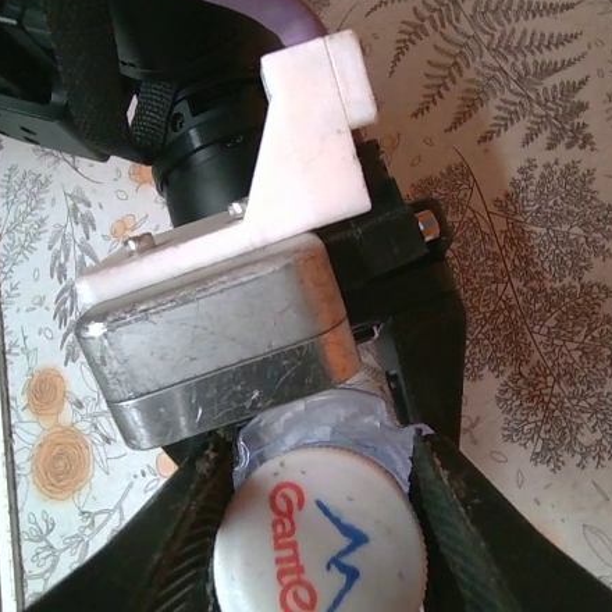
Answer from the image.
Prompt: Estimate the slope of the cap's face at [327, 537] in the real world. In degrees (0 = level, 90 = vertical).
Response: 14 deg

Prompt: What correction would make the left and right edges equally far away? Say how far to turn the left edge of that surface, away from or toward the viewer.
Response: turn it toward the viewer by 1 deg

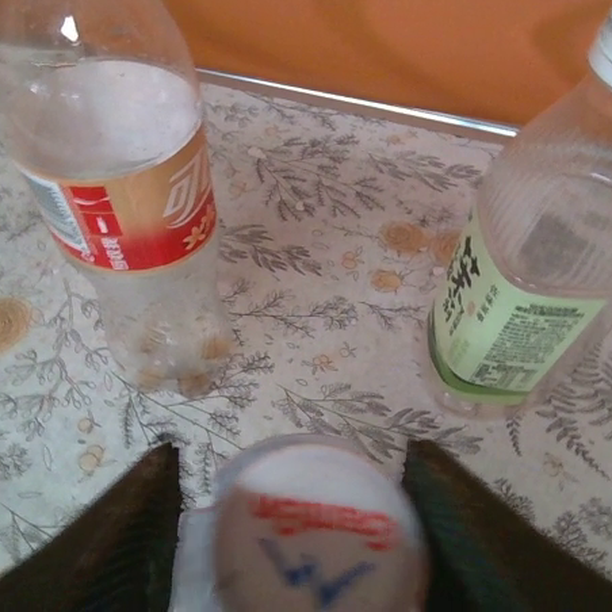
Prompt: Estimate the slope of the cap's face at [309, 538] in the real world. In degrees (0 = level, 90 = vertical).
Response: 8 deg

